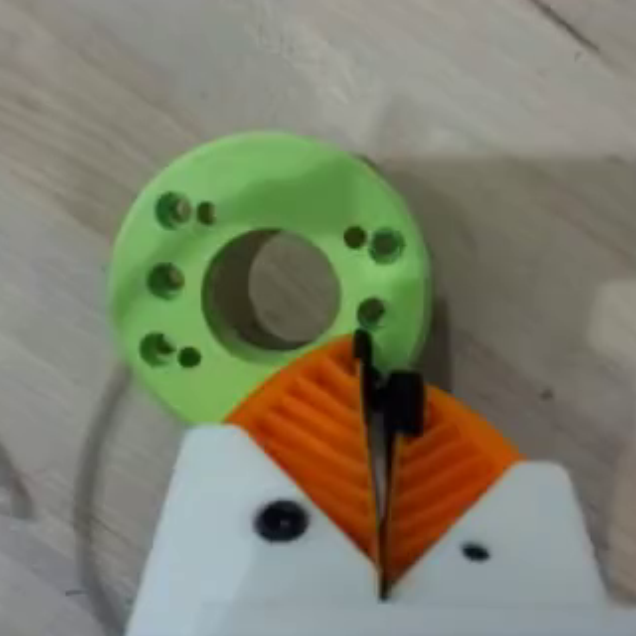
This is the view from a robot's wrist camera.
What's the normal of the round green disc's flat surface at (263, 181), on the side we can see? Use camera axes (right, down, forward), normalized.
[-0.04, 0.18, -0.98]
